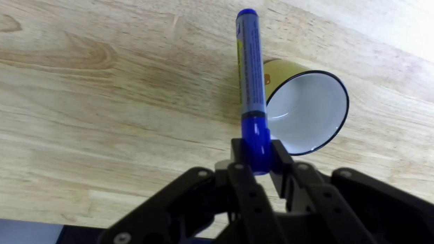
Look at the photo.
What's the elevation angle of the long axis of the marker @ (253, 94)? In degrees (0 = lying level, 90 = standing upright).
42°.
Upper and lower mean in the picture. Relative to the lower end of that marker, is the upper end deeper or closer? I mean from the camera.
Deeper.
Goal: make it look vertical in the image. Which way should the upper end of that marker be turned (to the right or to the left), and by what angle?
Turn it 5° to the right.
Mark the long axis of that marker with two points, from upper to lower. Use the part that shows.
(245, 8) and (260, 174)
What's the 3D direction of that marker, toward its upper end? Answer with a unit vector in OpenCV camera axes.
(-0.04, -0.95, 0.30)
